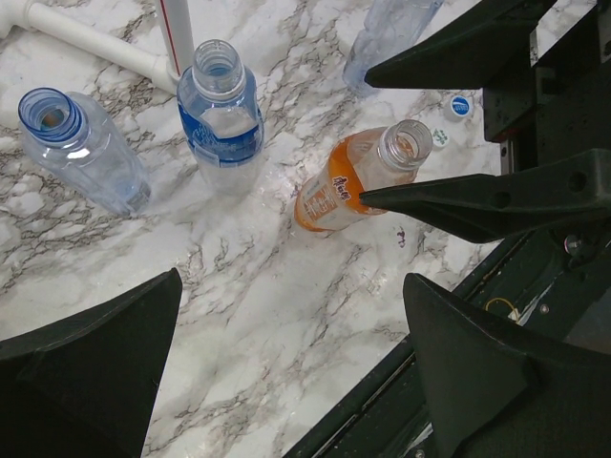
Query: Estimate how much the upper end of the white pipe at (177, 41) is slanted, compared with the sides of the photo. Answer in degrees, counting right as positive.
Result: -8
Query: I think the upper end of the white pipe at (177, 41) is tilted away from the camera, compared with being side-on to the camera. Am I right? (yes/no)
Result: No.
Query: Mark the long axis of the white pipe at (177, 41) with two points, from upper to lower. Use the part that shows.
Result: (172, 0) and (183, 78)
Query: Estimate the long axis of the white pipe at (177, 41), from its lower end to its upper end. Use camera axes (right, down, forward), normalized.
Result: (0.23, -0.17, -0.96)
